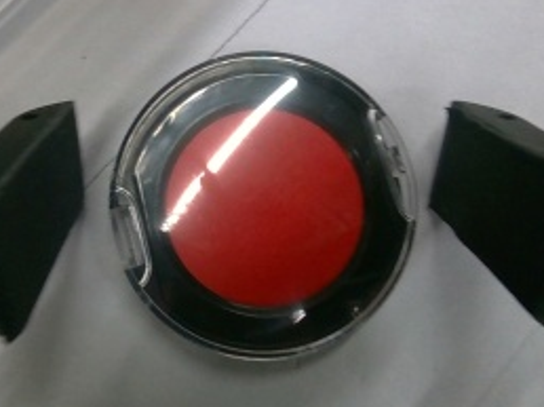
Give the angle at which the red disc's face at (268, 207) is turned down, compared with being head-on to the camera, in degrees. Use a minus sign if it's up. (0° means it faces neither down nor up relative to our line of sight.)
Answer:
-4
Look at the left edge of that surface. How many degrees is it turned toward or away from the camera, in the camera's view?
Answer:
toward by 6 degrees
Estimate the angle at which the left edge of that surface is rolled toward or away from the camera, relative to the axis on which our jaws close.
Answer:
toward by 1 degree
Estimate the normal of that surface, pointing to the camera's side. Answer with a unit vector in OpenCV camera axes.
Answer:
(0.10, -0.08, -0.99)
